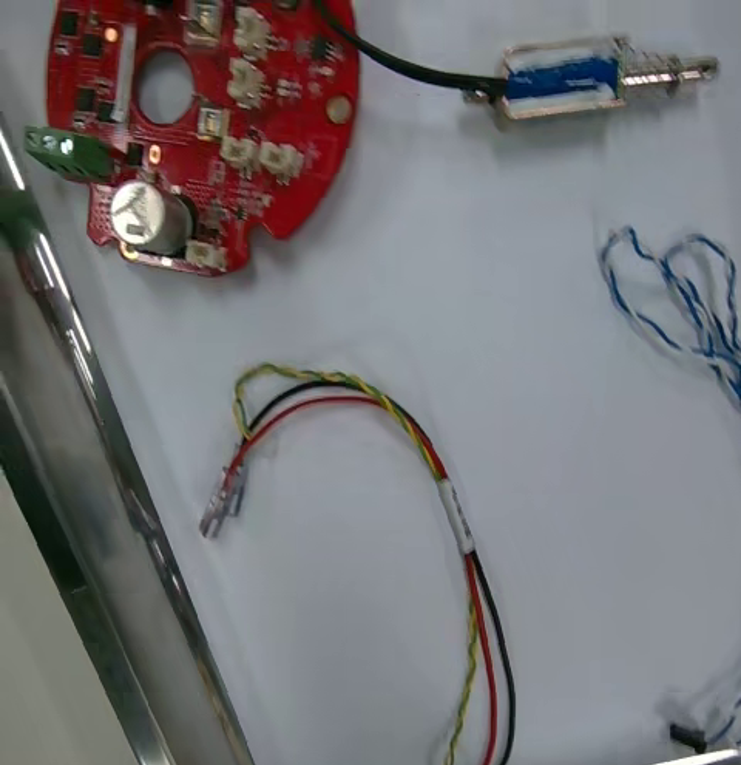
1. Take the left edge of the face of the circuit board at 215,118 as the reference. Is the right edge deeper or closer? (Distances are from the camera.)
Closer
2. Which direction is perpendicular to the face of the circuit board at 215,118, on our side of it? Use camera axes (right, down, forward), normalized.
[-0.23, 0.02, -0.97]
